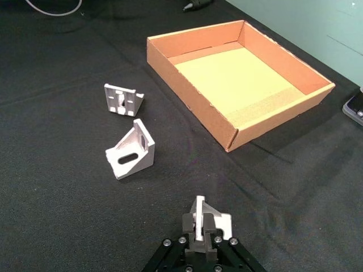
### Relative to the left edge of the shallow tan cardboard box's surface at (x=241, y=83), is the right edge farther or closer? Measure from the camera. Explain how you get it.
Normal (right, down, forward): (0.15, -0.61, -0.77)
Result: Farther.

